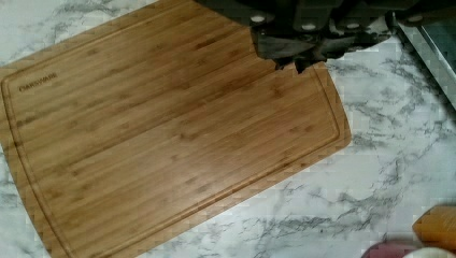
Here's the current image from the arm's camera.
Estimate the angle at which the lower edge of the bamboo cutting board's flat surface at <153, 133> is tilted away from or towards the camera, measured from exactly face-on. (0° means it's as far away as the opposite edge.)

Towards by 8 deg

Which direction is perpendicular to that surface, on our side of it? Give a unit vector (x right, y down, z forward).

(0.06, -0.15, -0.99)

